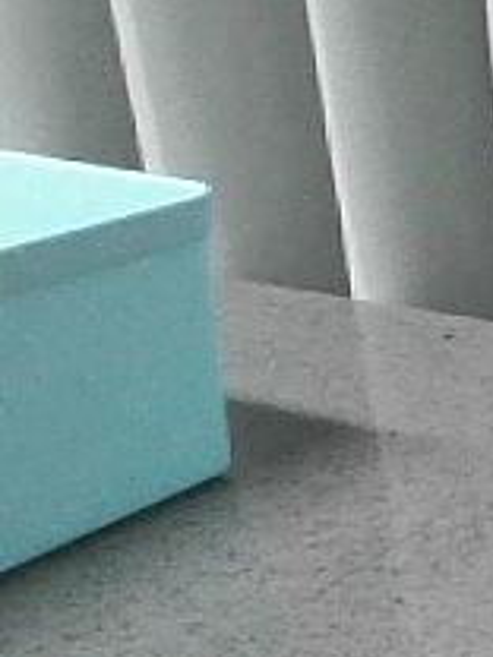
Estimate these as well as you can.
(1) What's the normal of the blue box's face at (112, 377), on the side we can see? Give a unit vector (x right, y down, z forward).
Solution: [0.72, 0.18, -0.67]
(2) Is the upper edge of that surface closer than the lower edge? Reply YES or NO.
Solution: YES
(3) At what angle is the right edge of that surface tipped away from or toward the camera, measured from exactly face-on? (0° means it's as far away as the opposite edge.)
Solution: 44 degrees away from the camera
